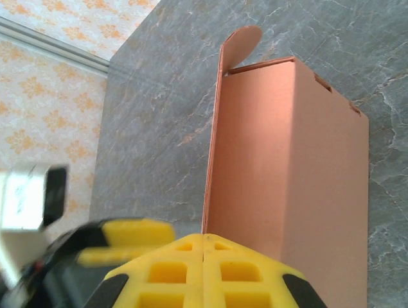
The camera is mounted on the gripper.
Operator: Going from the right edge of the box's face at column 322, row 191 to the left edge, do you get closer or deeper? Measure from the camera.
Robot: Closer
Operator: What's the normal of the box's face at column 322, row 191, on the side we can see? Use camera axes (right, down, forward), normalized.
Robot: (0.64, -0.02, -0.77)
